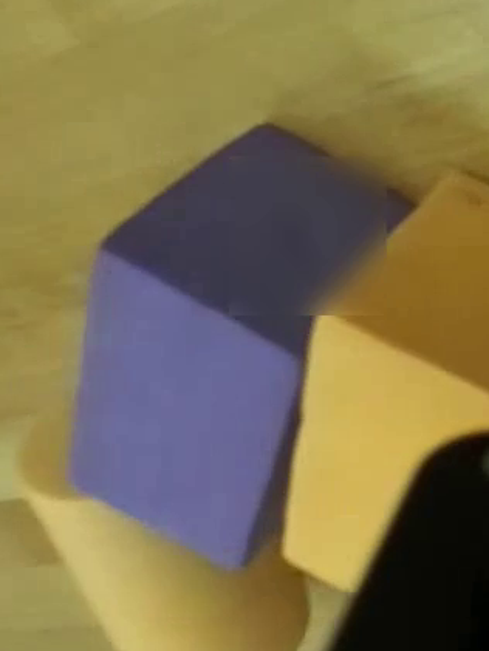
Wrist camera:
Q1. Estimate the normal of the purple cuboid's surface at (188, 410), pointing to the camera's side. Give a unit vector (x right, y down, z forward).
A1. x=-0.60, y=0.60, z=-0.53

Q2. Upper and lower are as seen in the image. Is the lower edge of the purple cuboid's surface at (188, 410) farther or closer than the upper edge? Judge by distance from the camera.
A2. Farther

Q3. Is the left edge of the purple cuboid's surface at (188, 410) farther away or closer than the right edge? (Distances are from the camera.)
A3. Farther away

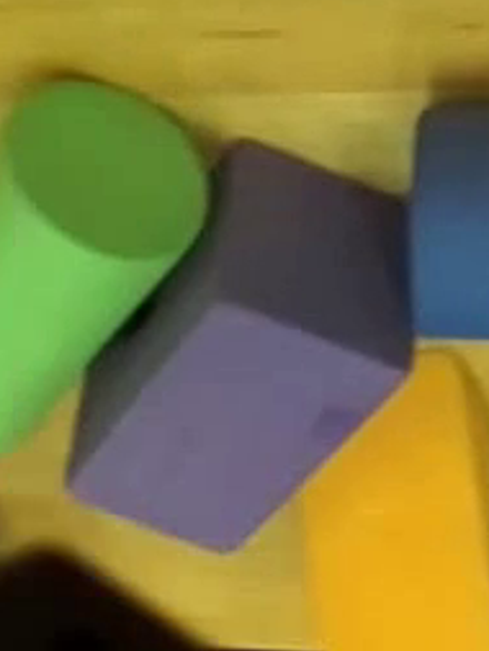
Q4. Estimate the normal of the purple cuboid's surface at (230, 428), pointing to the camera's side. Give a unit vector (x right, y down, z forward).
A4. x=-0.05, y=0.76, z=-0.65

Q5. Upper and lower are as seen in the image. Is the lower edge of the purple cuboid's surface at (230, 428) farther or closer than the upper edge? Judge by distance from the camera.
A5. Farther

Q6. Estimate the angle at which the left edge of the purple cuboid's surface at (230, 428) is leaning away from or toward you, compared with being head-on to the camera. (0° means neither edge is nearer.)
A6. Away by 6 degrees

